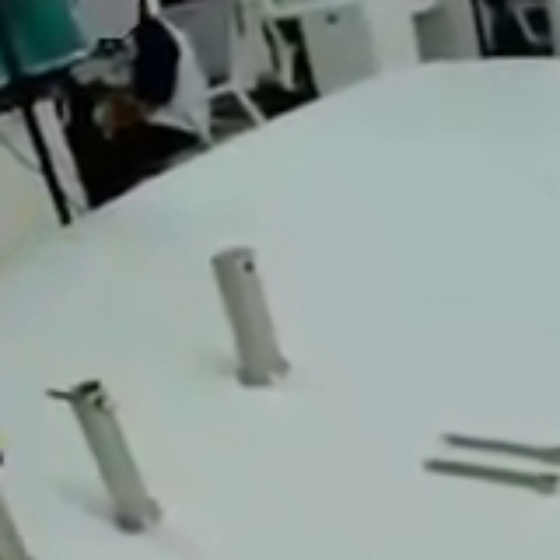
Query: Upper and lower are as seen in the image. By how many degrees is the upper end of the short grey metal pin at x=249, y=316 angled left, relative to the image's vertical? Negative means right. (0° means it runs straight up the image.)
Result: 15
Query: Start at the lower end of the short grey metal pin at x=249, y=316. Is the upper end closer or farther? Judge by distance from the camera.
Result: closer
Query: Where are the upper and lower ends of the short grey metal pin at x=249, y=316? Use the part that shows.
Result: x=230, y=248 and x=267, y=384
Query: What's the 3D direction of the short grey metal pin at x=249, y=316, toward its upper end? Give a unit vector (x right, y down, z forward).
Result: (-0.22, -0.90, -0.37)
